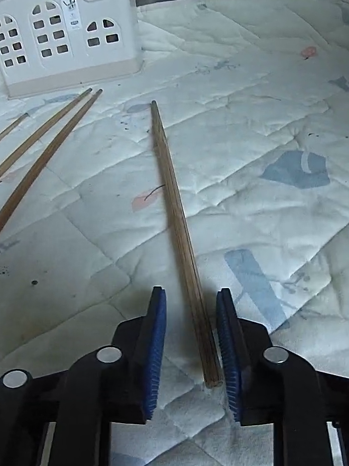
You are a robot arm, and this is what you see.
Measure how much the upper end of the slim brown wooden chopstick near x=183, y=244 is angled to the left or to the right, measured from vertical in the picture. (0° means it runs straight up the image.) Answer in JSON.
{"direction": "left", "degrees": 13}
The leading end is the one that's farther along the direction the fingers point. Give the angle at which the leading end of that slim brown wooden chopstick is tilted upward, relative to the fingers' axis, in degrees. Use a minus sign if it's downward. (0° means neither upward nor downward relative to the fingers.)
31
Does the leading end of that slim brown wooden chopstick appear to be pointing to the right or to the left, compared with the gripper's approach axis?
left
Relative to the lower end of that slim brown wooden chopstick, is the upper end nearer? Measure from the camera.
no
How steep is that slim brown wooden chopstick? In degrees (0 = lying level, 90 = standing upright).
0 degrees
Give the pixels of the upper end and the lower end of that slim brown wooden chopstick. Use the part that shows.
x=152, y=101 and x=215, y=386
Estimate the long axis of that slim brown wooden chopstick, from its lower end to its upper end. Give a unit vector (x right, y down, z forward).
x=-0.15, y=-0.73, z=0.66
